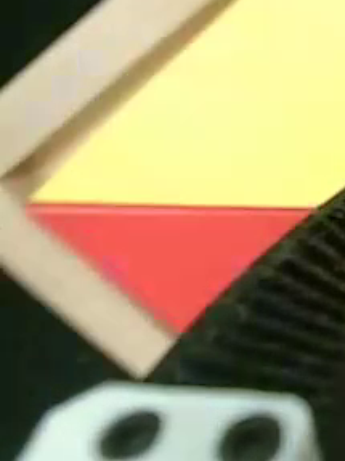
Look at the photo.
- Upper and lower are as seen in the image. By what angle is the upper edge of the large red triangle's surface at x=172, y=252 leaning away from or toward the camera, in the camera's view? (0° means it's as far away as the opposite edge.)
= 34° toward
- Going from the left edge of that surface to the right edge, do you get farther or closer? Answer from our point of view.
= Closer
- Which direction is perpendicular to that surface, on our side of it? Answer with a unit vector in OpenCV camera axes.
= [-0.30, 0.50, -0.81]
